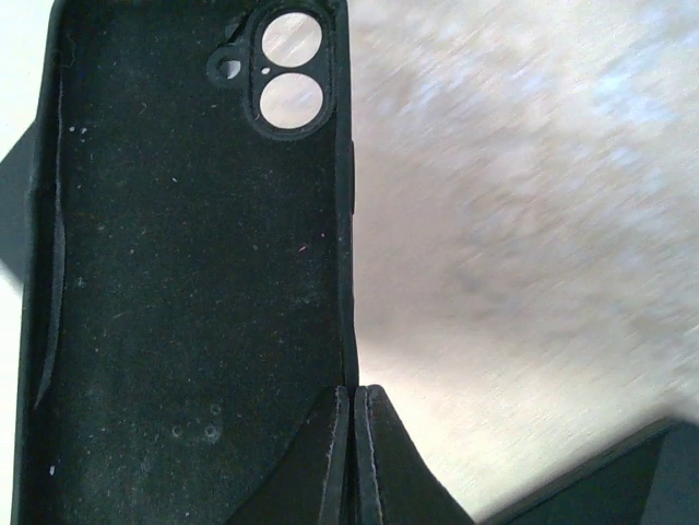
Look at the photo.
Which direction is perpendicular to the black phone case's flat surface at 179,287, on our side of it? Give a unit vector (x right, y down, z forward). [0.01, -0.09, -1.00]
